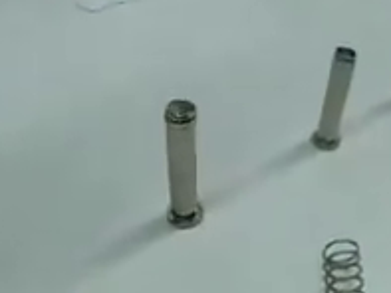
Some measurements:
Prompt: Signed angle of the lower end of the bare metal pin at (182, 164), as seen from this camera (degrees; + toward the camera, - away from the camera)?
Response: -42

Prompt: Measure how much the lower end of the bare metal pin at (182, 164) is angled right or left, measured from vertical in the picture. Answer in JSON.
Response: {"direction": "right", "degrees": 3}

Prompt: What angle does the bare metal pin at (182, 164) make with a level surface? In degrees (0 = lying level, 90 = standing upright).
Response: 89 degrees.

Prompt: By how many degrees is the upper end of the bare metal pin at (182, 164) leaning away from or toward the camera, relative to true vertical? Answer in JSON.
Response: {"direction": "none", "degrees": 0}

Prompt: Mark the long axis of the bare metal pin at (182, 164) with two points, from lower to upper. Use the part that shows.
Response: (186, 228) and (179, 99)

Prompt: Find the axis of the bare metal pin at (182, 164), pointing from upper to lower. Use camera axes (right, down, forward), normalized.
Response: [0.02, 0.78, 0.62]

